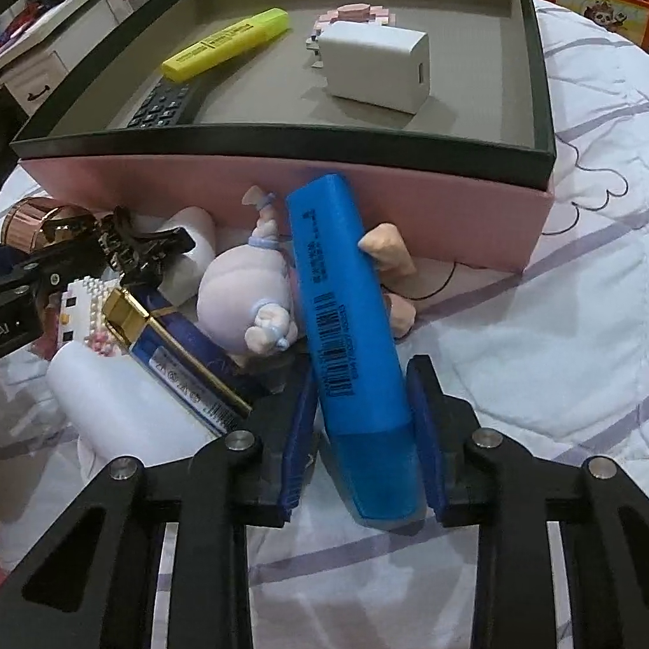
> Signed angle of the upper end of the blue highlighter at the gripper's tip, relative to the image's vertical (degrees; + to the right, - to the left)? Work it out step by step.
Ends: upper [315, 176]; lower [389, 521]
Result: -12
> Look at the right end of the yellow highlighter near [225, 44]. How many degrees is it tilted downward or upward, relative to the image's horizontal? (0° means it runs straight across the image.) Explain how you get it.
Ends: right [288, 15]; left [165, 78]
Result: upward by 27°
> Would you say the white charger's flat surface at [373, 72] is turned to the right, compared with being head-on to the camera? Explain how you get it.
Normal (right, down, forward): x=-0.49, y=0.84, z=-0.23
Result: no
